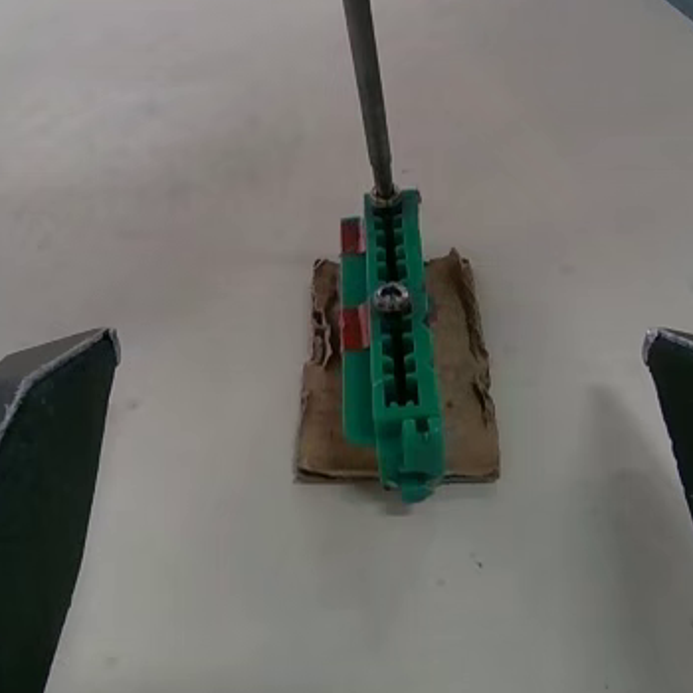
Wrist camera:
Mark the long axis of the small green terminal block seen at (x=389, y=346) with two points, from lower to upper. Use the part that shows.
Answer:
(x=409, y=502) and (x=370, y=193)
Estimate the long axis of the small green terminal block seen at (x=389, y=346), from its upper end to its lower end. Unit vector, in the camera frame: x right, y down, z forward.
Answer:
[0.07, 0.82, -0.56]
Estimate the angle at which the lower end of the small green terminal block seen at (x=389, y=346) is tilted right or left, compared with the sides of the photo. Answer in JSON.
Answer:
{"direction": "right", "degrees": 7}
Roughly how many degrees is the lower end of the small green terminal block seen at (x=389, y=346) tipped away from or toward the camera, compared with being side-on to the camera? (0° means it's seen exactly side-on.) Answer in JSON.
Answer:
{"direction": "toward", "degrees": 35}
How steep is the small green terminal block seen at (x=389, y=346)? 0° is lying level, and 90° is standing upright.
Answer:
4 degrees.
